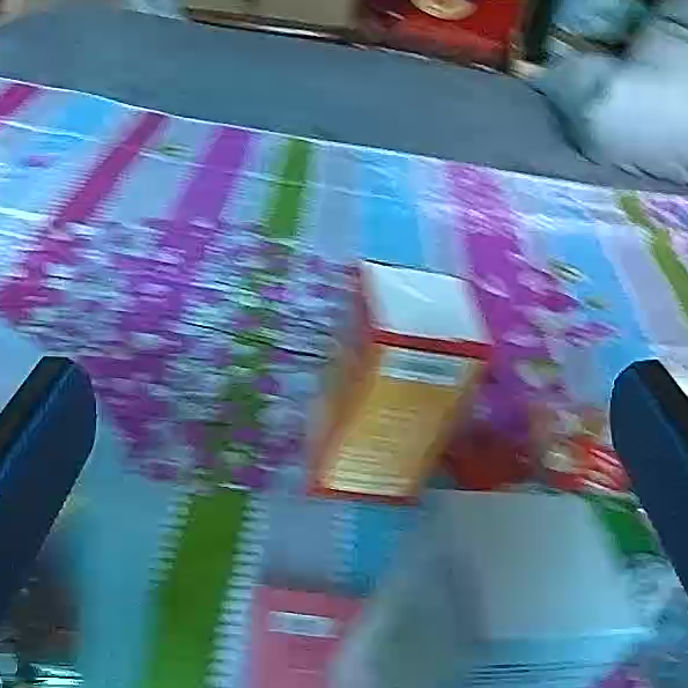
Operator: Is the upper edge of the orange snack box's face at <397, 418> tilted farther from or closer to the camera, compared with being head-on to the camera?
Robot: Closer
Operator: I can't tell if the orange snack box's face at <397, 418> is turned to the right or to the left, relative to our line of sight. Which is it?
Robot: Right
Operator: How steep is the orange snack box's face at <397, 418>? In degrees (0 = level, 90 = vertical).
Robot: 89°
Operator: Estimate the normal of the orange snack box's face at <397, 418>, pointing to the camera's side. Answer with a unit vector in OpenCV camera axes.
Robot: [0.09, 0.63, -0.77]
